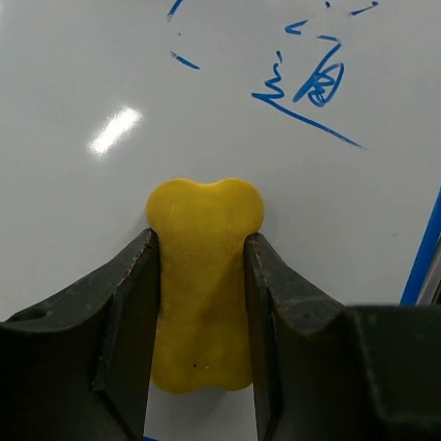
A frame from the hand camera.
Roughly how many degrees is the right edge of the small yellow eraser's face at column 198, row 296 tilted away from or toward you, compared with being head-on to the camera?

0°

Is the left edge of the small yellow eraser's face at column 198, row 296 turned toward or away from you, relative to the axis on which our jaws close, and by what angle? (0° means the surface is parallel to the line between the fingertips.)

Toward me by 3°

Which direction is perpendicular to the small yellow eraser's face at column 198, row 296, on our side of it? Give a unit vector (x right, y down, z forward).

x=0.04, y=0.04, z=-1.00

